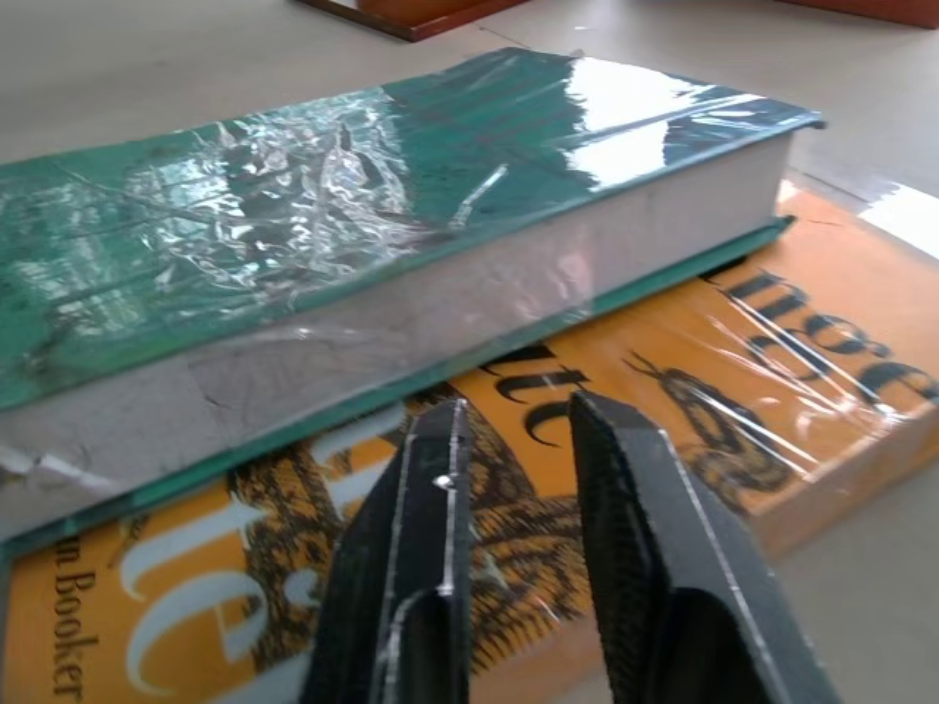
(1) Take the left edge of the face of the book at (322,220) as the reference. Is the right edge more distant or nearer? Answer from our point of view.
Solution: Nearer.
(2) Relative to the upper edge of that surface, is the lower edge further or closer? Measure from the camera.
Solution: Closer.
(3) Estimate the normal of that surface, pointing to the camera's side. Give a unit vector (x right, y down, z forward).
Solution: x=-0.12, y=-0.77, z=-0.63
